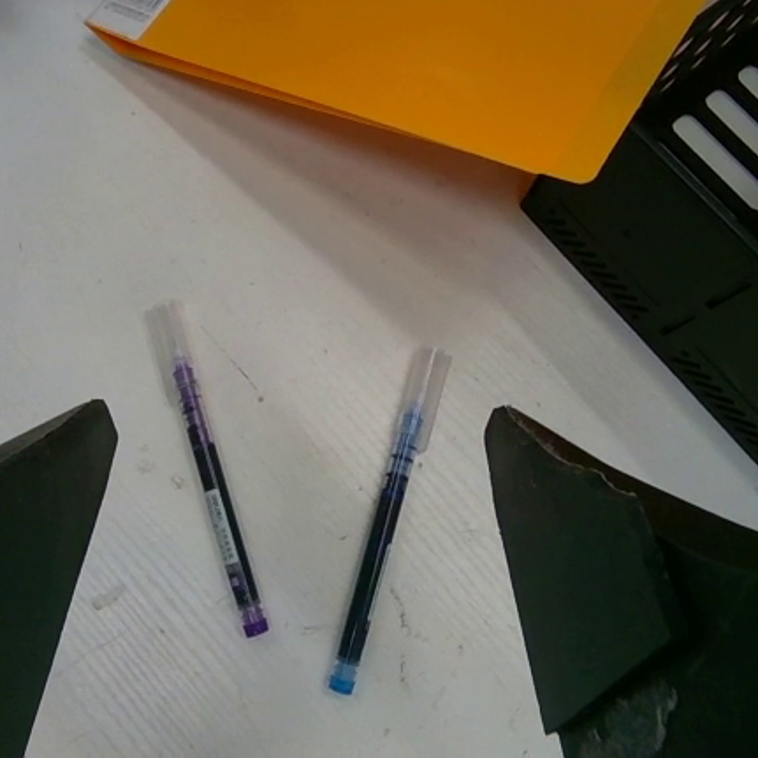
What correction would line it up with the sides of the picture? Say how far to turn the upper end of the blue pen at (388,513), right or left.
turn it 16 deg left
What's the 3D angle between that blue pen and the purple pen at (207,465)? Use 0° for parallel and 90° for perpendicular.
37 deg
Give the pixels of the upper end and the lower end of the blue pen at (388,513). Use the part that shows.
(435,349) and (337,692)
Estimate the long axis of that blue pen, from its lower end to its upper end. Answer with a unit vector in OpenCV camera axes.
x=0.28, y=-0.91, z=0.29
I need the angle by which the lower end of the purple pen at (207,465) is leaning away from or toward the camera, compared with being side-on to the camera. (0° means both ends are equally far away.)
12 deg toward the camera
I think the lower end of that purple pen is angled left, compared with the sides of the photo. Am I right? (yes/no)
no
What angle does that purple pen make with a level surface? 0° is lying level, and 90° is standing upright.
4 deg
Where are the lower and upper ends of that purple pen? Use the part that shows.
(258,634) and (160,304)
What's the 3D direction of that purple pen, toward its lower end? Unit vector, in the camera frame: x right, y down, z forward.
x=0.35, y=0.91, z=-0.24
